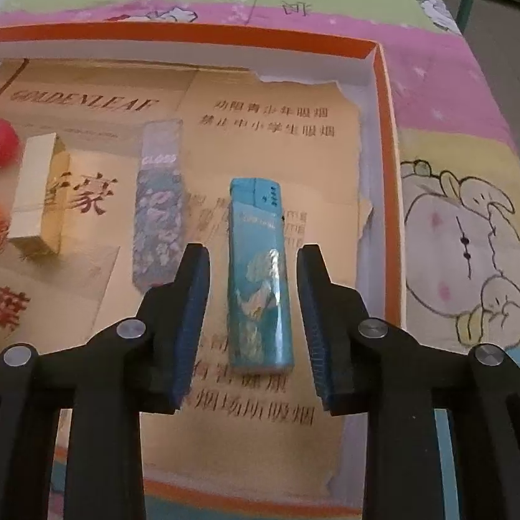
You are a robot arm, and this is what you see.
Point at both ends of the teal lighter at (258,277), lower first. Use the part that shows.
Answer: (261,375) and (255,177)
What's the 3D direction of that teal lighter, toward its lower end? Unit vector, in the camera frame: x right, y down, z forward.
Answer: x=0.03, y=0.93, z=-0.38
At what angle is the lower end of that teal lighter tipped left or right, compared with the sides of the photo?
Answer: 2 degrees right
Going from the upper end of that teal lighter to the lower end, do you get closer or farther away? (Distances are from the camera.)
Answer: Closer
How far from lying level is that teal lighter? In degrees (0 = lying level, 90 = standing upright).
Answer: 4 degrees
